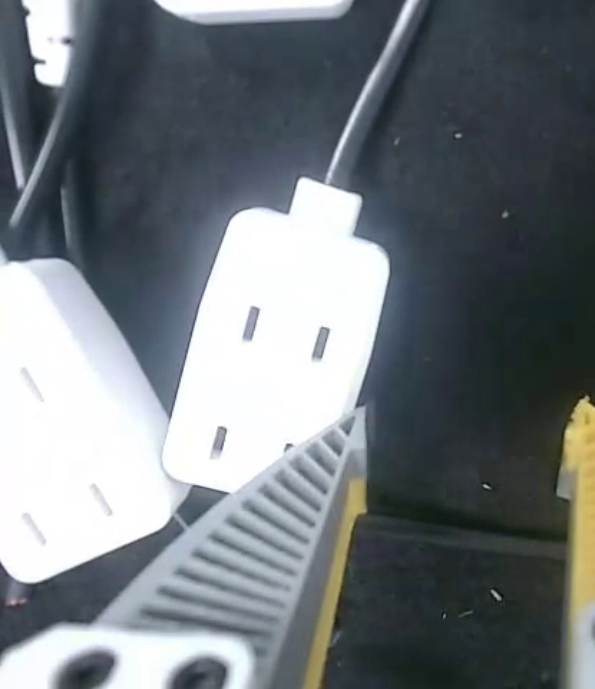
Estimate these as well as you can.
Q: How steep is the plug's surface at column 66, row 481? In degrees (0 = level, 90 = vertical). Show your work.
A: Normal (right, down, forward): [-0.12, 0.25, -0.96]
Up: [-0.14, 0.27, -0.95]
Result: 1°.
